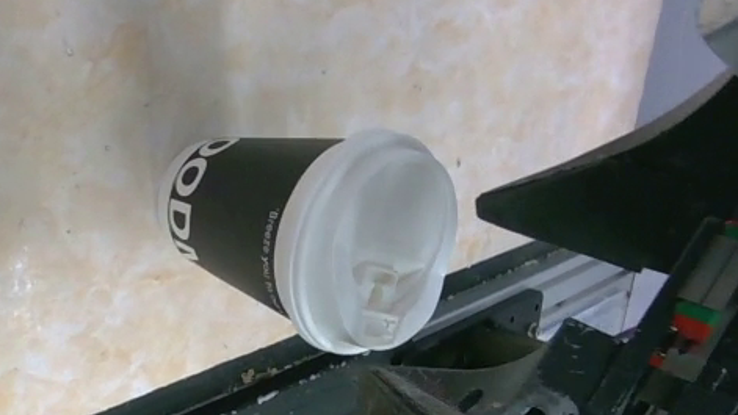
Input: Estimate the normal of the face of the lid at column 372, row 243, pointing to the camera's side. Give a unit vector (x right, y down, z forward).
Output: x=0.72, y=0.19, z=-0.67
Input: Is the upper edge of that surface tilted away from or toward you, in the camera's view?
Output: Toward me.
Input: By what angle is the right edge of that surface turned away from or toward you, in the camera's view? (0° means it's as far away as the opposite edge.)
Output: 48 deg away from me.
